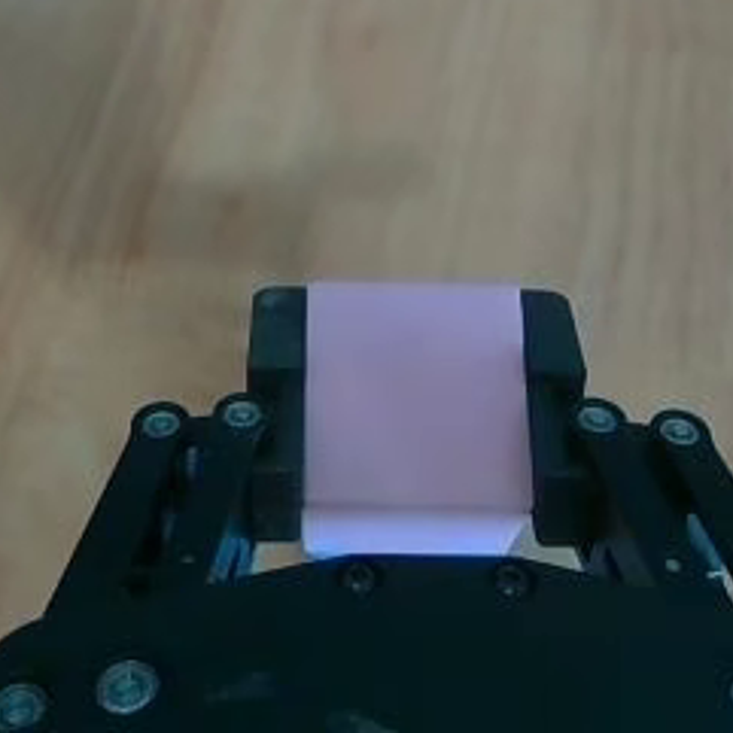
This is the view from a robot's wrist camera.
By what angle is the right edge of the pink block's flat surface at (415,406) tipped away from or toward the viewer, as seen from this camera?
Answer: away by 6°
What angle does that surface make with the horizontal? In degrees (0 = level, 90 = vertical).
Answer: 4°
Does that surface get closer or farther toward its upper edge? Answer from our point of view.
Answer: farther
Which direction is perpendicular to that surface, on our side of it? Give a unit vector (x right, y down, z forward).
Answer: (0.07, -0.35, -0.93)
